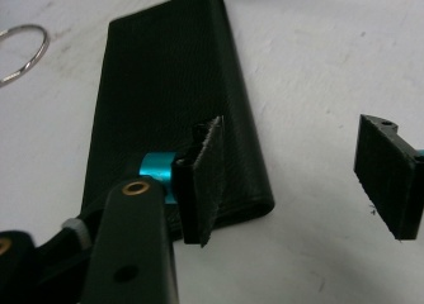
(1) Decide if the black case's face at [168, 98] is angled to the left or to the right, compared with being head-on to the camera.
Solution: left
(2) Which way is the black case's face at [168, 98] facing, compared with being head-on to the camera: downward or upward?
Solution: up
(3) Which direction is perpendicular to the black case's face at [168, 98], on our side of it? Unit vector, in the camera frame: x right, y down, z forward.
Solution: x=-0.39, y=-0.47, z=-0.79
